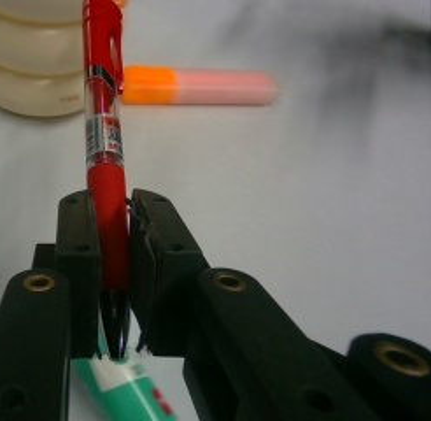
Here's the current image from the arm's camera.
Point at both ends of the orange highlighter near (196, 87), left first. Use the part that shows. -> (122, 84) and (278, 90)
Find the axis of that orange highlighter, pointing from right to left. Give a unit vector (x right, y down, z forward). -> x=-0.87, y=0.02, z=-0.50
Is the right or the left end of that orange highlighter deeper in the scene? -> the right end
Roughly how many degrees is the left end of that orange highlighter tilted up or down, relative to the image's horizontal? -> 2 degrees up
